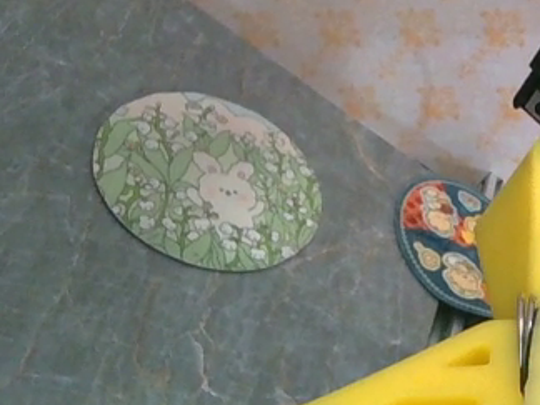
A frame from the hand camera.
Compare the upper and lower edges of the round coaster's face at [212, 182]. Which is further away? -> Upper
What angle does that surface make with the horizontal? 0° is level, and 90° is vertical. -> 0°
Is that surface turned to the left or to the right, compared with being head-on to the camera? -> Right
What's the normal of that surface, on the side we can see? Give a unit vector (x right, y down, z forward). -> [0.42, -0.57, -0.70]
